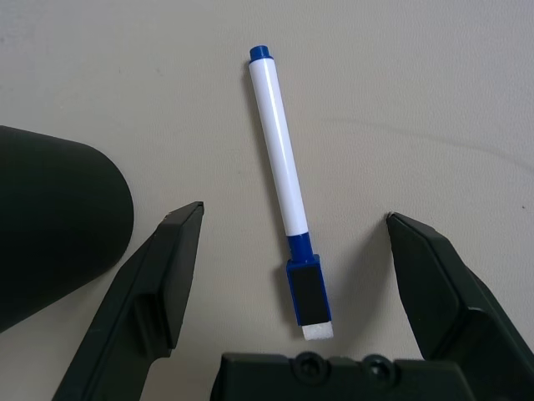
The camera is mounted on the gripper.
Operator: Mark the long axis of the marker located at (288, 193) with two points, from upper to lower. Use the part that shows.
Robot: (258, 46) and (318, 339)
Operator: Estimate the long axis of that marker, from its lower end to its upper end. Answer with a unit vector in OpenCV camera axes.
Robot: x=-0.20, y=-0.98, z=-0.02
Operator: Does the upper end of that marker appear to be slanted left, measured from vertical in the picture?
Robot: Yes
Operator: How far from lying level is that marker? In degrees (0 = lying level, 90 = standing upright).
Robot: 2°
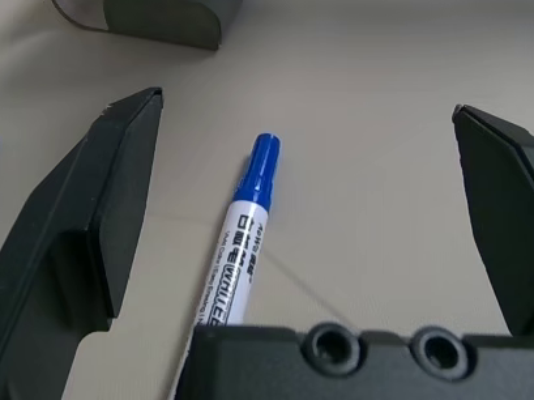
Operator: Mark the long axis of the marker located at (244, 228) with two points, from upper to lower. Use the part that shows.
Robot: (269, 134) and (215, 331)
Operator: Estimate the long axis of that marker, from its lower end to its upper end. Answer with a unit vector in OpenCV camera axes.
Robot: x=0.20, y=-0.80, z=0.56
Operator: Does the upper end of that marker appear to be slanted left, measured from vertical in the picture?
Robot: No
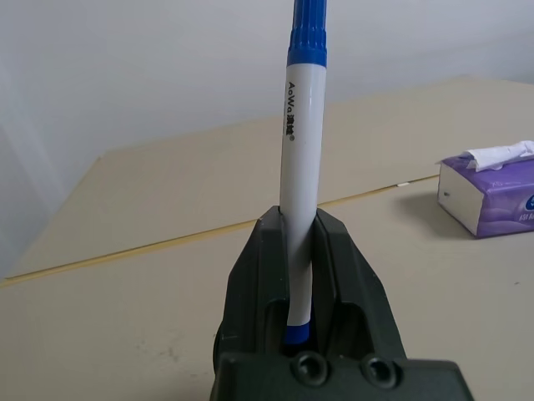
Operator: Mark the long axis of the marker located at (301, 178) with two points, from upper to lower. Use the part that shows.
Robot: (306, 0) and (296, 345)
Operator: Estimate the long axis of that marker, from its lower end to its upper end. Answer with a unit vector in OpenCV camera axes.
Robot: x=0.01, y=-0.99, z=-0.14
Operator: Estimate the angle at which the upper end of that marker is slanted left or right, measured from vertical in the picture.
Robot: 2° right
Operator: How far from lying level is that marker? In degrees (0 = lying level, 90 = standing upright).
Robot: 67°
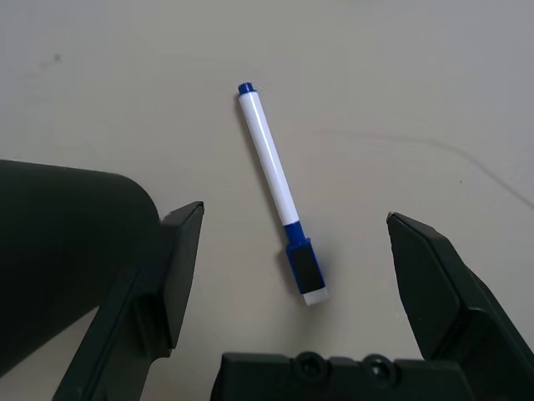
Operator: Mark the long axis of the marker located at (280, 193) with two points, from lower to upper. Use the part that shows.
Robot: (317, 302) and (242, 83)
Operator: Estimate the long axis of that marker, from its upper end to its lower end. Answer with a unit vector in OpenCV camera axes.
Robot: x=0.32, y=0.95, z=-0.02
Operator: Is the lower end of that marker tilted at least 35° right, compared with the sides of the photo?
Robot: No
